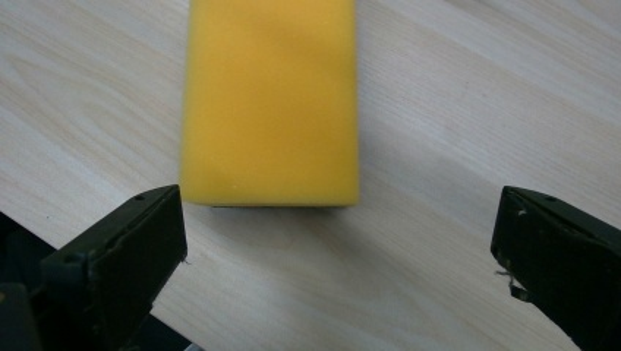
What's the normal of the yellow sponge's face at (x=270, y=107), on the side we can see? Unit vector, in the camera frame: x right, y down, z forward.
x=0.00, y=-0.15, z=-0.99

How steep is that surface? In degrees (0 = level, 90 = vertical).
2°

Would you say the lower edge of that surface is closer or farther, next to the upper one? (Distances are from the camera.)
Closer

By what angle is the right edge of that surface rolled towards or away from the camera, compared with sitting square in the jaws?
1° towards the camera

